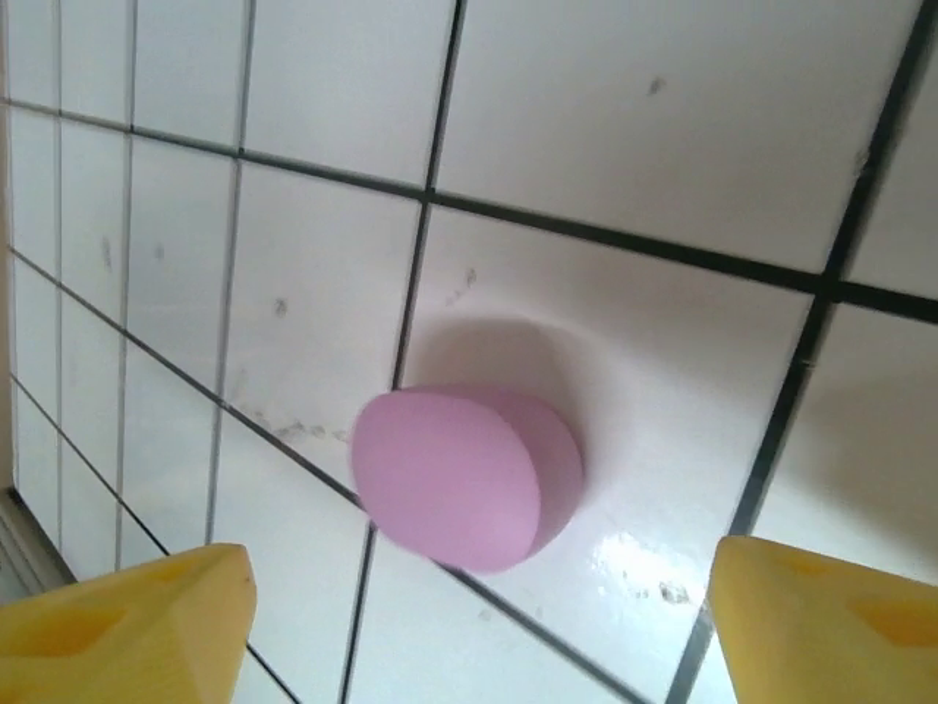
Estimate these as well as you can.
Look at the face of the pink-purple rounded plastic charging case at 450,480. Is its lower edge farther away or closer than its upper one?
farther away
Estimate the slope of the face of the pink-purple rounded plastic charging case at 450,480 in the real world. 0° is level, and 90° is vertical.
3 degrees
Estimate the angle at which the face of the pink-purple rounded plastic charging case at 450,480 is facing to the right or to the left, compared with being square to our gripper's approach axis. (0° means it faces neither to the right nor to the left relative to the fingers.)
left by 37 degrees
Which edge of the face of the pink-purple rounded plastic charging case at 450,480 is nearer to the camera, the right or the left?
right
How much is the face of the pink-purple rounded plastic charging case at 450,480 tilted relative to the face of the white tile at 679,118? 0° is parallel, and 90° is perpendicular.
3 degrees
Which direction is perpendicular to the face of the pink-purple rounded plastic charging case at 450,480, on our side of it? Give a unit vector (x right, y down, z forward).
(-0.59, 0.09, -0.80)
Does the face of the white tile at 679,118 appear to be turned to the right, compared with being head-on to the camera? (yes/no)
no
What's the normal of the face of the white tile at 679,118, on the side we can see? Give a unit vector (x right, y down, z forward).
(-0.63, 0.09, -0.77)
